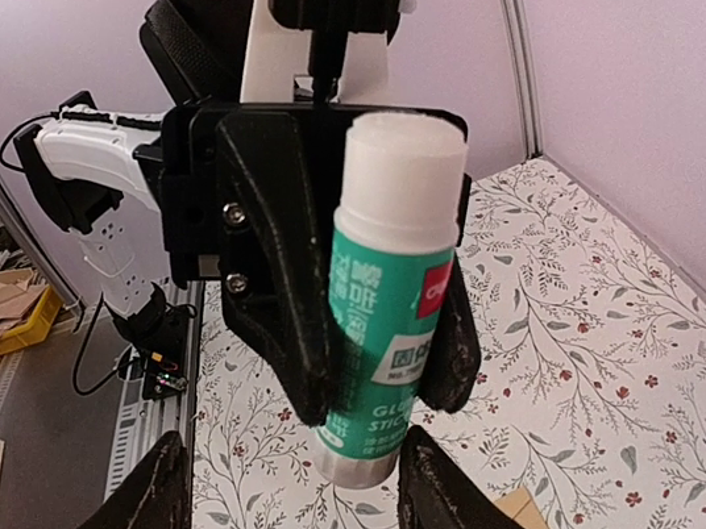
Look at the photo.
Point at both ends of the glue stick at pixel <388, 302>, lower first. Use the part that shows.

<350, 488> and <413, 113>

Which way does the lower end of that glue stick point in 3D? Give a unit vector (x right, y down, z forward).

[-0.10, 0.89, 0.45]

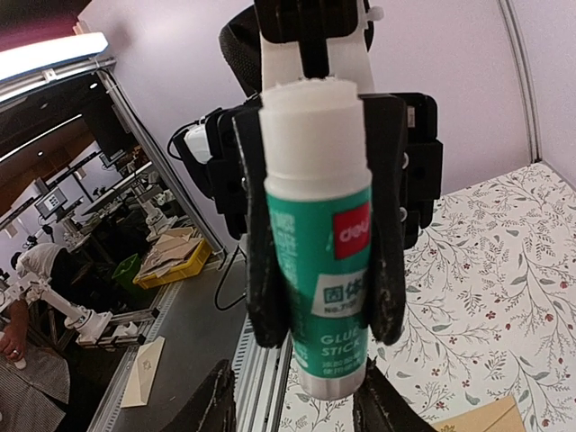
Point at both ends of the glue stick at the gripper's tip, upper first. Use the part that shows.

<310, 79> and <331, 399>

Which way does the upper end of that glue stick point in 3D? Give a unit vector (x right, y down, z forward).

[-0.11, -0.91, -0.40]

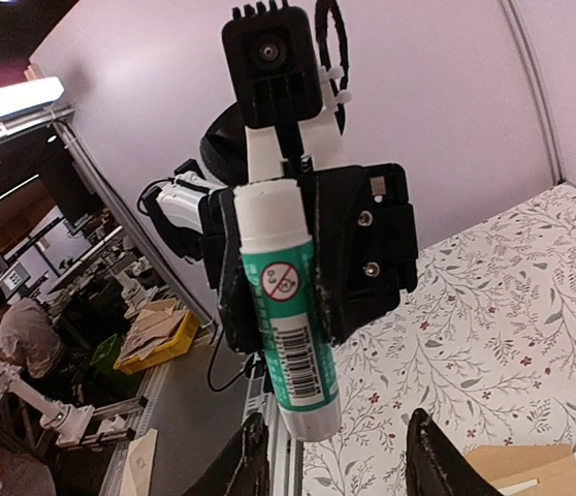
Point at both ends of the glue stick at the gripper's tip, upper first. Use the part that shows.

<264, 181> and <318, 441>

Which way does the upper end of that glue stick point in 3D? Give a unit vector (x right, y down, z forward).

[-0.18, -0.97, -0.17]

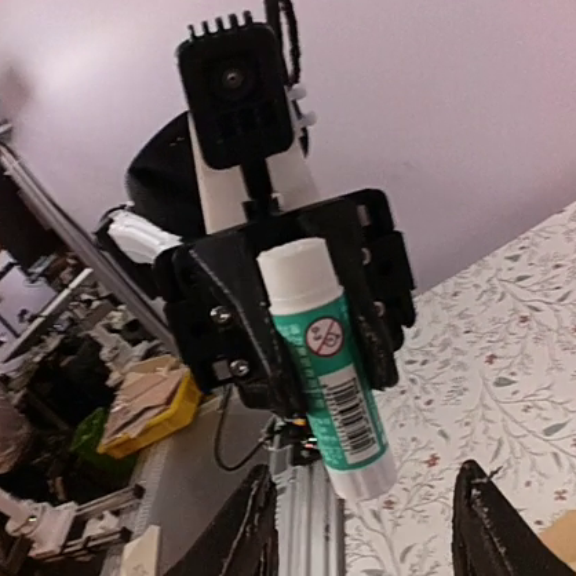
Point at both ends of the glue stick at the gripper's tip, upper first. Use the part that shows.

<290, 242> and <371, 498>

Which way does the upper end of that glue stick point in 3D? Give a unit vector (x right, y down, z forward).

[-0.28, -0.93, -0.21]

